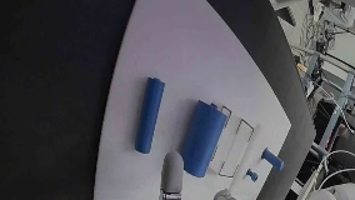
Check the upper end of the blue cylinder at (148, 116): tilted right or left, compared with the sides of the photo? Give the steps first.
Ends: upper (156, 78); lower (141, 152)
Result: Right.
